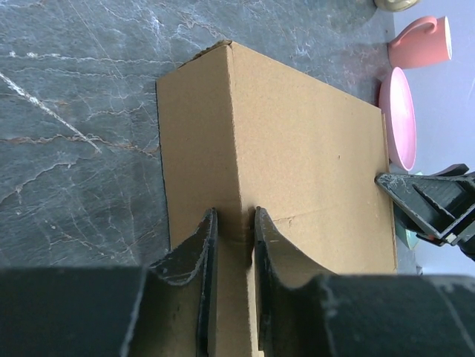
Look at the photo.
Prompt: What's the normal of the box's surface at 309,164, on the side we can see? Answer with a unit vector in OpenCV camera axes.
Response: x=0.74, y=-0.06, z=-0.67

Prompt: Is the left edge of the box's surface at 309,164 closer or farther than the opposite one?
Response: Closer

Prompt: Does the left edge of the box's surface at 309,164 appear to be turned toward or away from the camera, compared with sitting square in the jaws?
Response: Toward

